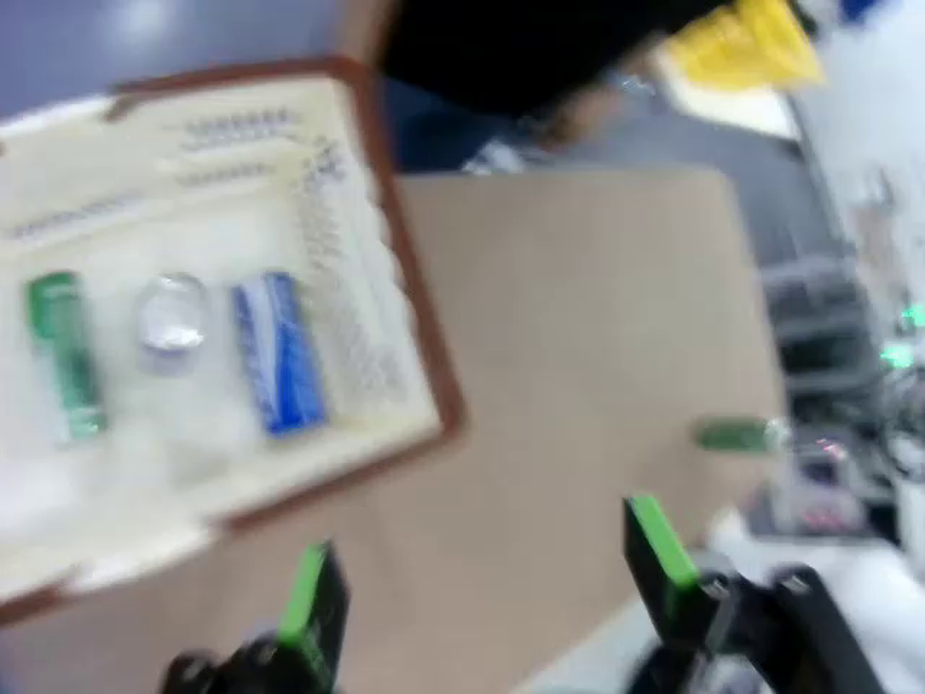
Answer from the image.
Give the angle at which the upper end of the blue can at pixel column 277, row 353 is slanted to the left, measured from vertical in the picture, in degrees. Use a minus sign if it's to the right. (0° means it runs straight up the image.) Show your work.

Ends: upper column 257, row 274; lower column 299, row 431
Result: 15

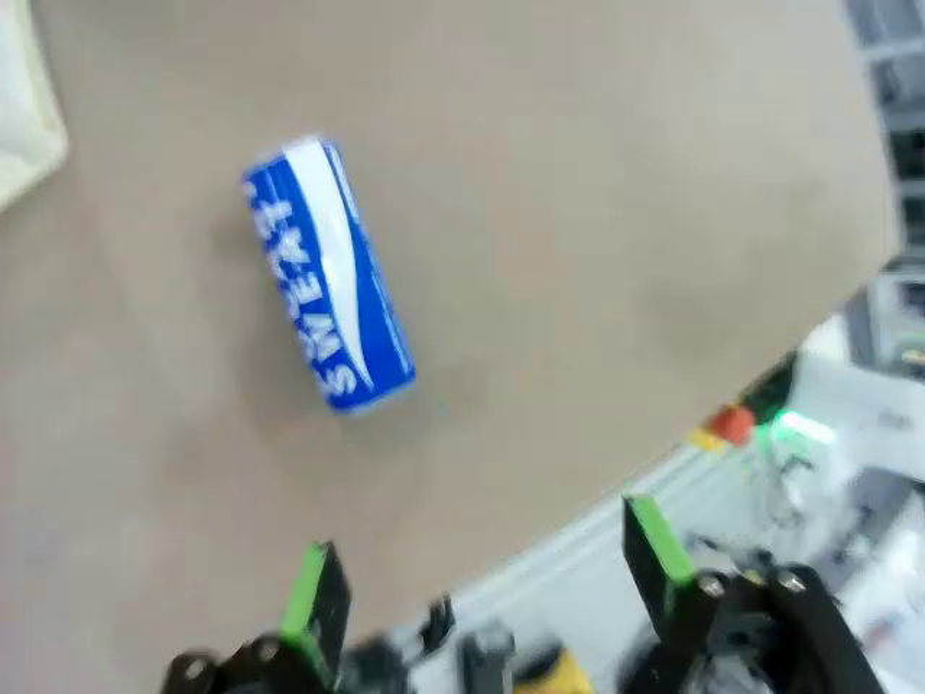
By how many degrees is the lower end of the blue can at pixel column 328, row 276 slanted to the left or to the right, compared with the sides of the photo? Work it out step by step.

Ends: lower column 375, row 404; upper column 285, row 145
Result: Right by 19°.

